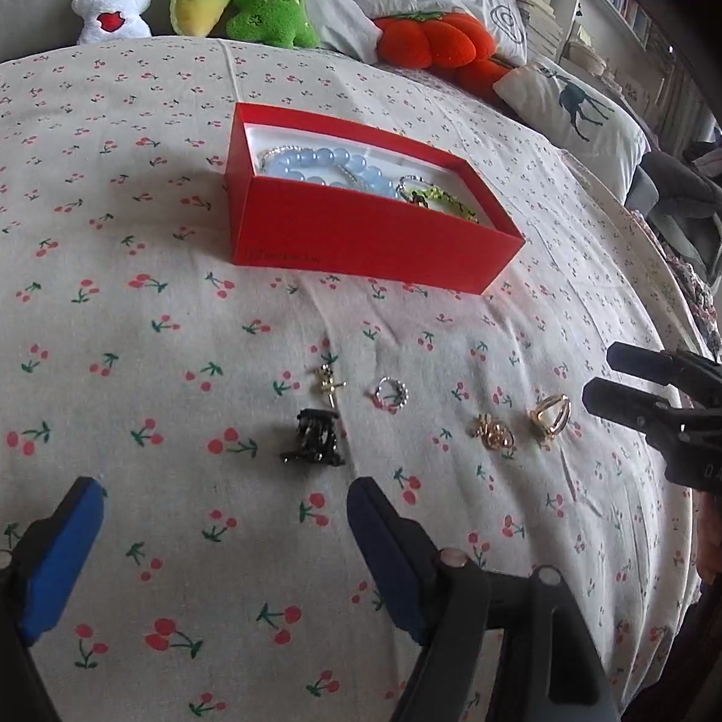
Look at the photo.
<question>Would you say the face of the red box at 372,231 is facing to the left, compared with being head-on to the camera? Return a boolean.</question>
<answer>false</answer>
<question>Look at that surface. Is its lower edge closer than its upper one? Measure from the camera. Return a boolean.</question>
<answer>false</answer>
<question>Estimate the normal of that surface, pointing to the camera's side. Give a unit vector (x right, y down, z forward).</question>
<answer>[0.21, 0.86, -0.46]</answer>
